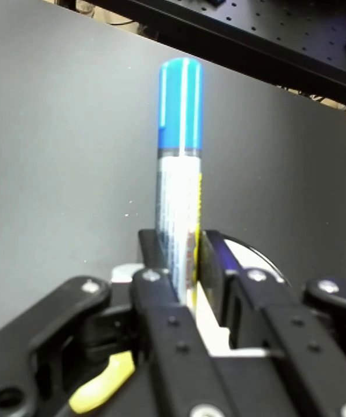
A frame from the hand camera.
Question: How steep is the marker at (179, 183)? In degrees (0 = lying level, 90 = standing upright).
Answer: 25°

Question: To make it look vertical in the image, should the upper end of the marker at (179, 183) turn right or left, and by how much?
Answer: turn it left by 1°

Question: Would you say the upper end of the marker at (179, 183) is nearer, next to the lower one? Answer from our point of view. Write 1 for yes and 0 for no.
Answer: 0

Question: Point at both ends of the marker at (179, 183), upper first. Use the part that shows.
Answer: (181, 58) and (178, 303)

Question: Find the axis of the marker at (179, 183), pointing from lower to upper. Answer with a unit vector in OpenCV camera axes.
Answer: (0.01, -1.00, 0.09)

